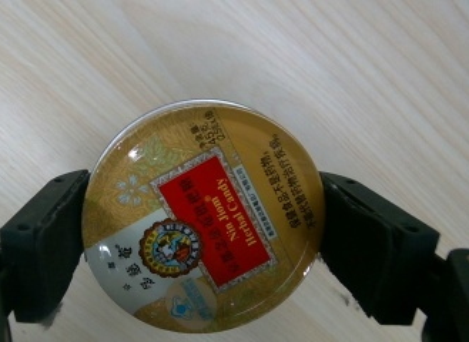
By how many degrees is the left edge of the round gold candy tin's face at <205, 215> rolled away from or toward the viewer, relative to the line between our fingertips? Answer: Toward by 4°.
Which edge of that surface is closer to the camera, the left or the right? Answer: Left.
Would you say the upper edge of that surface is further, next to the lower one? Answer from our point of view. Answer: No.
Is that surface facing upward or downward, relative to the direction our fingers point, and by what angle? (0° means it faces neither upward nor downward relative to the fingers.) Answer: Up by 5°.
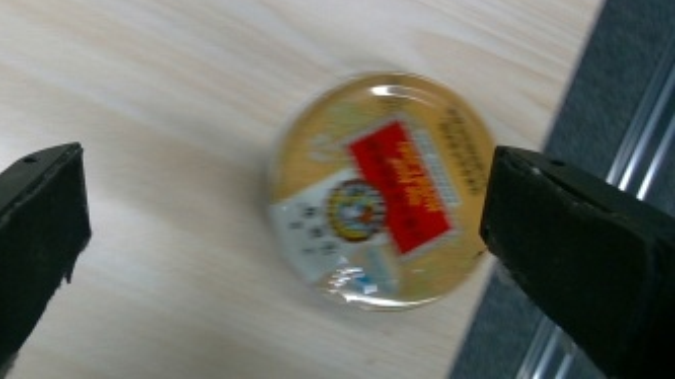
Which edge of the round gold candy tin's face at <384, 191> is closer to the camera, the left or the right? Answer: Left.
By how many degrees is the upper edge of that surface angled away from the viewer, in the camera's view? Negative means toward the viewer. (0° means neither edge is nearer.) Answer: -7
